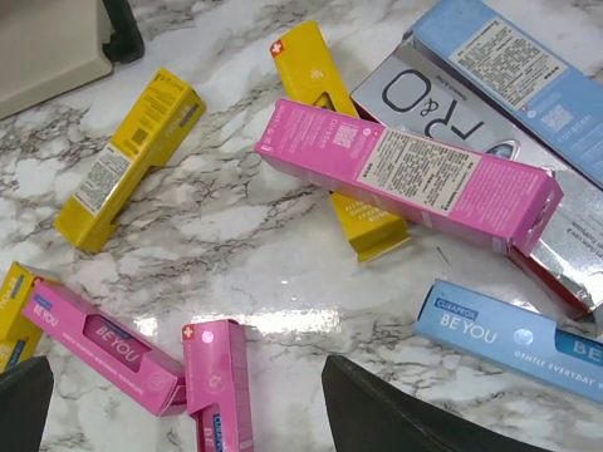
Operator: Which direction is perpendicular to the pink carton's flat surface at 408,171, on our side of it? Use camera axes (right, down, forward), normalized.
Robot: x=-0.35, y=-0.25, z=-0.90
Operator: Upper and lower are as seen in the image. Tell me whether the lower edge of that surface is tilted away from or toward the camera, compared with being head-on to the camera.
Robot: Toward the camera.
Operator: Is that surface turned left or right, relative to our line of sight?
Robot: Left.
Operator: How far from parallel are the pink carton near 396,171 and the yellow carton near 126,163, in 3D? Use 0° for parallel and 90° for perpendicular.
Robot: 80°.
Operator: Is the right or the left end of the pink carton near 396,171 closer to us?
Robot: The right end.
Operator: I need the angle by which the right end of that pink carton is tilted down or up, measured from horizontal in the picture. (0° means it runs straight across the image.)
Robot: 20° down.
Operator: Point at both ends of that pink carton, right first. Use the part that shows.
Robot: 545,227 and 264,122
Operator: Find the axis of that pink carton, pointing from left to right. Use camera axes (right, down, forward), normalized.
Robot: x=0.81, y=0.40, z=-0.42
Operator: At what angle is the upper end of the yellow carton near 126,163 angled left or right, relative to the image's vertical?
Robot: 36° right.
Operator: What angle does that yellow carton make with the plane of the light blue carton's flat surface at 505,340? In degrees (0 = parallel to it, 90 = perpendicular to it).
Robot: 2°.
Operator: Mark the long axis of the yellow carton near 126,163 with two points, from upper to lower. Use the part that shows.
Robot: 185,82 and 69,242
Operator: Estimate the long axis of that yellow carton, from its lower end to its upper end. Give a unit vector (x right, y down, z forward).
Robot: x=0.63, y=-0.78, z=0.06
